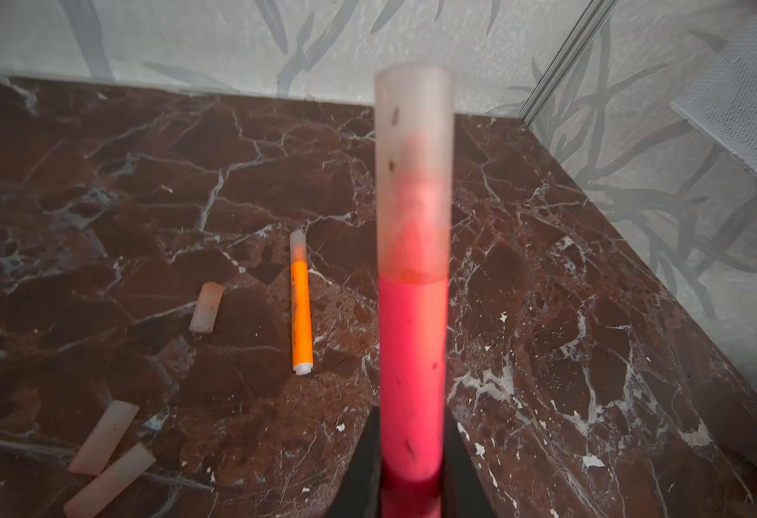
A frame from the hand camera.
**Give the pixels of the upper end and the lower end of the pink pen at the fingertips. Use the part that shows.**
<411, 64> and <412, 516>

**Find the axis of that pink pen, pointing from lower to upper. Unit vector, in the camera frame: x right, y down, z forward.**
x=-0.03, y=-0.98, z=-0.20

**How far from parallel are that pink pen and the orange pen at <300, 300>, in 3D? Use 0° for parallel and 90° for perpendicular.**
45°.

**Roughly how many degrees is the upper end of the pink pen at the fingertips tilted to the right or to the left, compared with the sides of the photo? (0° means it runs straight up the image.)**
0°.

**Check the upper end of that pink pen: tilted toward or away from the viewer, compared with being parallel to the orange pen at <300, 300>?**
Toward.

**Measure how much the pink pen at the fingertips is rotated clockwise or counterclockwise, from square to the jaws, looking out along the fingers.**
0°.

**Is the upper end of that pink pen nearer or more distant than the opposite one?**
Nearer.

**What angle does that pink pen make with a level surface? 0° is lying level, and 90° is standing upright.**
44°.

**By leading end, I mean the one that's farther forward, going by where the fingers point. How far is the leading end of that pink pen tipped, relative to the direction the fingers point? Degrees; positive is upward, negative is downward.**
75

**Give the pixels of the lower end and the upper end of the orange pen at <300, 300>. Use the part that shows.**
<303, 375> and <297, 229>

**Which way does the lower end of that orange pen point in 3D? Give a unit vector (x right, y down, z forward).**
x=0.17, y=0.83, z=-0.54

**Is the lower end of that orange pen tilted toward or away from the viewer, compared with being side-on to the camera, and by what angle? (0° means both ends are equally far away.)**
Toward by 28°.

